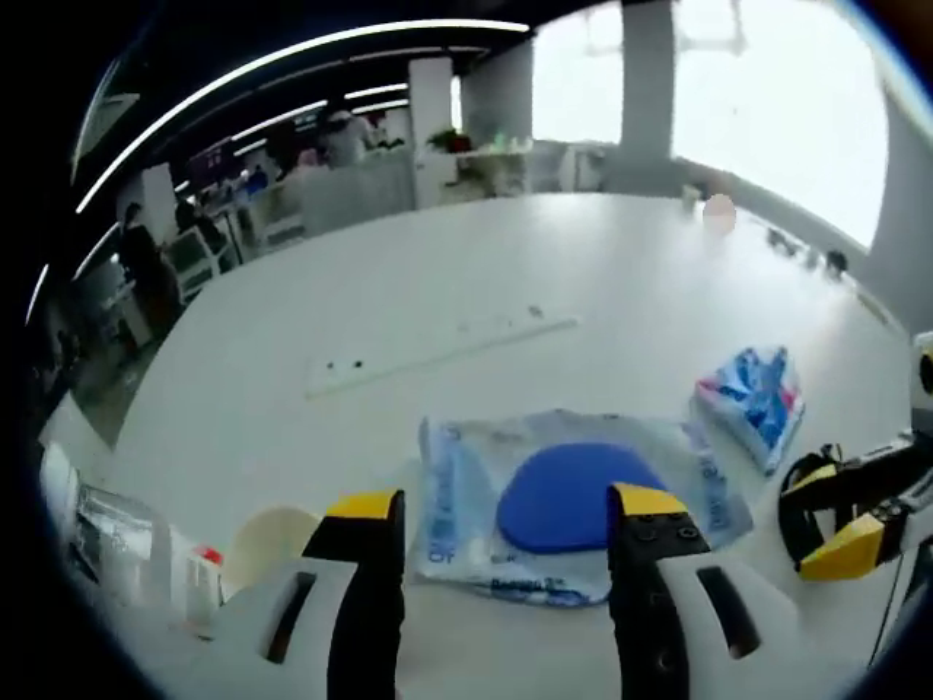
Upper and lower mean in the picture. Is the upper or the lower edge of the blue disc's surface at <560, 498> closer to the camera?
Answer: lower
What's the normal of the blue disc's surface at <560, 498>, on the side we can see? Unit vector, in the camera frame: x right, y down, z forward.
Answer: [-0.07, -0.73, -0.68]
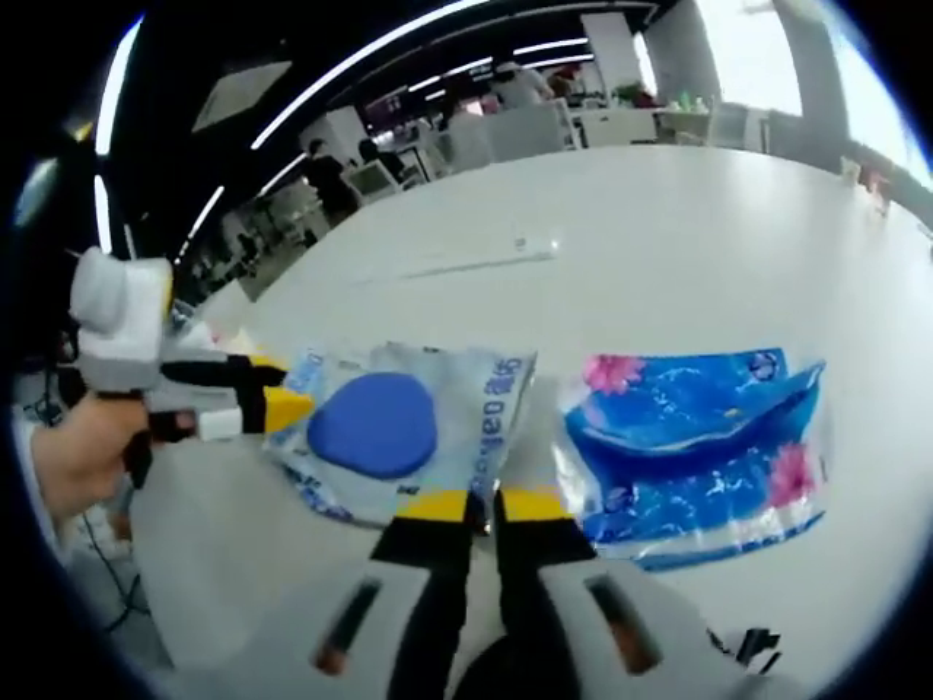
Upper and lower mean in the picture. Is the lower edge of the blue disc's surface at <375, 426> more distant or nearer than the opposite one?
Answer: nearer
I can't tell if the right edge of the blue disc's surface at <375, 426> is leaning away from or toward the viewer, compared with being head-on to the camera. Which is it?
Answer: toward
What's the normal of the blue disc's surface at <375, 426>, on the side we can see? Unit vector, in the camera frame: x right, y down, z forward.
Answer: [-0.35, -0.65, -0.68]
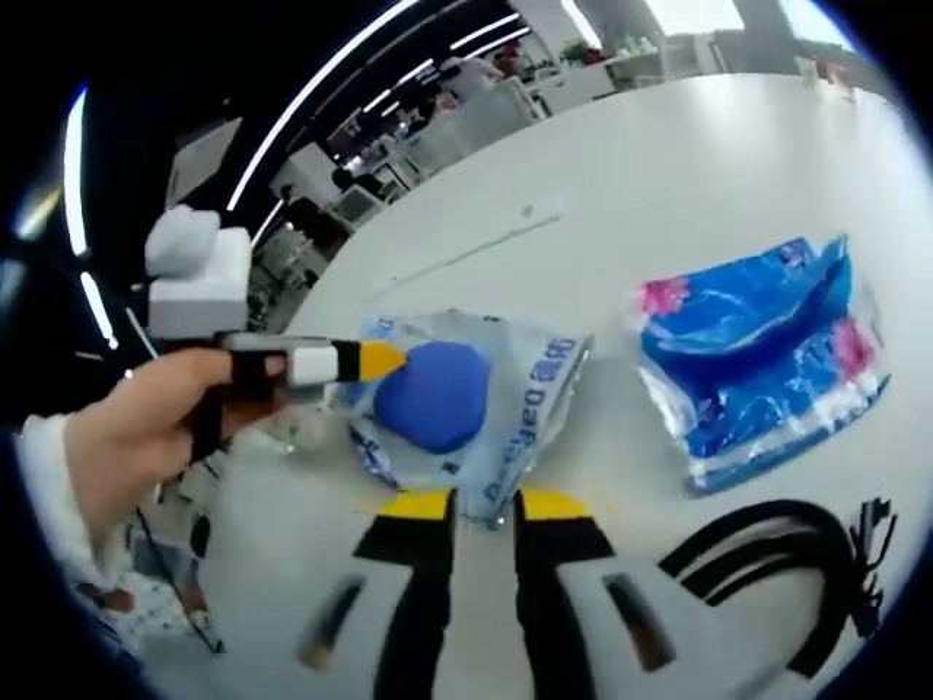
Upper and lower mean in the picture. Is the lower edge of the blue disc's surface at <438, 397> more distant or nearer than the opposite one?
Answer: nearer
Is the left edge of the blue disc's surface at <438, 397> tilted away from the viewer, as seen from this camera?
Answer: yes
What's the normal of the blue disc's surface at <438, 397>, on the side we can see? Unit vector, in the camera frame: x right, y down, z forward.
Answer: [-0.55, -0.53, -0.65]
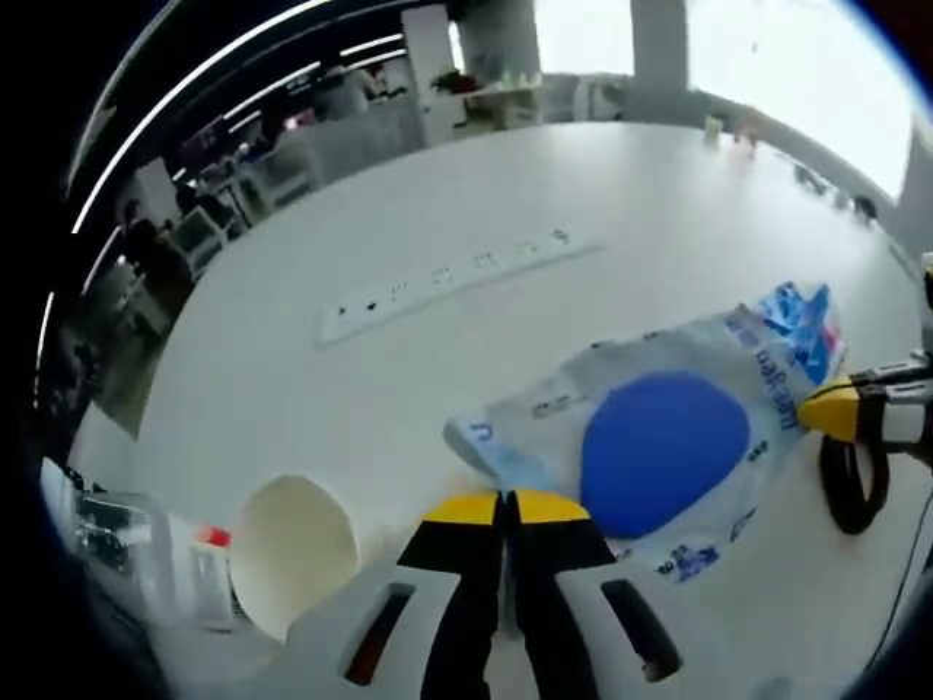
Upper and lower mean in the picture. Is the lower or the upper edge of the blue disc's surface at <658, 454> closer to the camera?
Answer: lower
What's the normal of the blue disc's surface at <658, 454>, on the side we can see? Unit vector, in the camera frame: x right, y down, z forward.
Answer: [-0.18, -0.55, -0.82]
